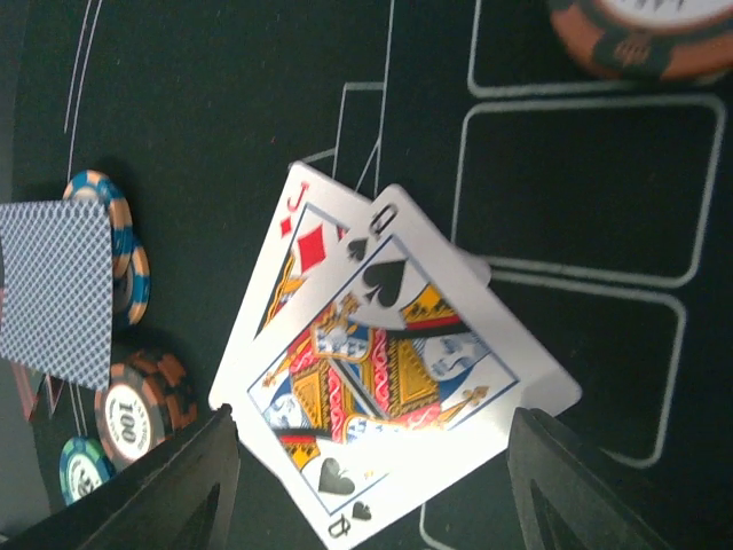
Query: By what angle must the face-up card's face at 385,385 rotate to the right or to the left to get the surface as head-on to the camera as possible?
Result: turn it to the right by 29°
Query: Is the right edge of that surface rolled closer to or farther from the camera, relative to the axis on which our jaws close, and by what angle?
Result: closer to the camera by 30°
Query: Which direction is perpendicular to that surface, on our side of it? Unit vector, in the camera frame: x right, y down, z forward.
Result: [-0.50, 0.09, -0.86]
